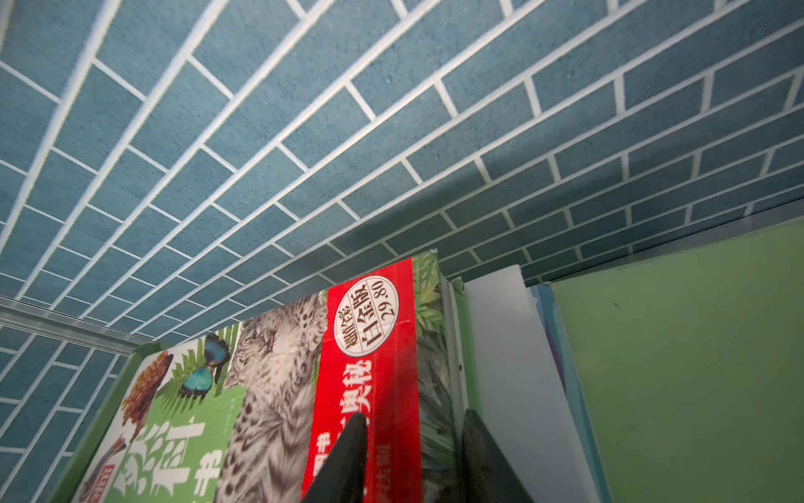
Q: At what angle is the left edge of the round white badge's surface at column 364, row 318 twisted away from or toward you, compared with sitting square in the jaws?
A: Away by 33°
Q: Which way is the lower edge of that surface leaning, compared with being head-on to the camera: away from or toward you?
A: Toward
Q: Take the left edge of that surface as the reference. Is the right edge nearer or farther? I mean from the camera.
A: Nearer
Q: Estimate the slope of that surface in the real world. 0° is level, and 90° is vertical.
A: 1°
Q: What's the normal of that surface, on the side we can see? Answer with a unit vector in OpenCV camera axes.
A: x=-0.56, y=-0.50, z=-0.66
